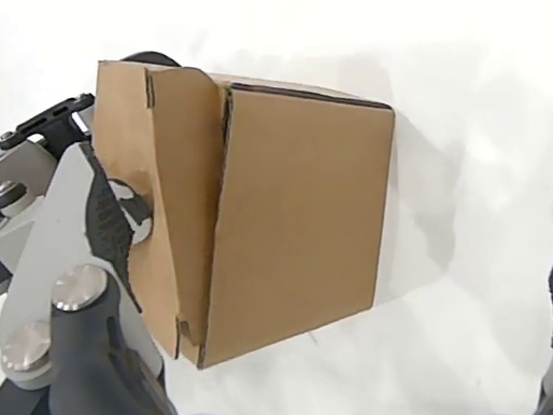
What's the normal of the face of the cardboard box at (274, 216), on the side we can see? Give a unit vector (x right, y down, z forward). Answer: x=0.59, y=0.28, z=-0.76
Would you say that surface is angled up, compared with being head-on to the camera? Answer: No.
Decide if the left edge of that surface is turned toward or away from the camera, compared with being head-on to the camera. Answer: Toward.
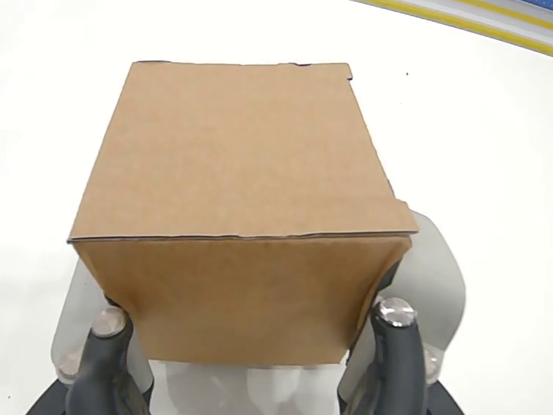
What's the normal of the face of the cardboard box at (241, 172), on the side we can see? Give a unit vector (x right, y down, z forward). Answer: x=0.04, y=-0.66, z=-0.75
